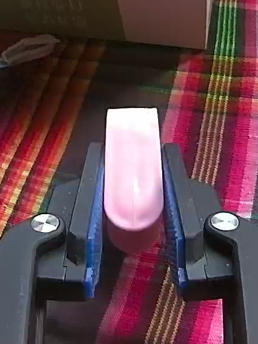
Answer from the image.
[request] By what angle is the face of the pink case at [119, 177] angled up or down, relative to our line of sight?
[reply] up by 26°
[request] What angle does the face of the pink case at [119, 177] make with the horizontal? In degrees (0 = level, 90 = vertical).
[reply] 5°
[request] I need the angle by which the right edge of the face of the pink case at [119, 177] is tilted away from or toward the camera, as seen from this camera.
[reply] toward the camera by 8°
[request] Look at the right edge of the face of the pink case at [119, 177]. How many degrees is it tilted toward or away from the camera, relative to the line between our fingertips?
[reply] toward the camera by 6°
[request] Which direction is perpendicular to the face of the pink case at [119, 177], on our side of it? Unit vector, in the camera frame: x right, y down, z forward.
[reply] [-0.10, -0.45, -0.89]
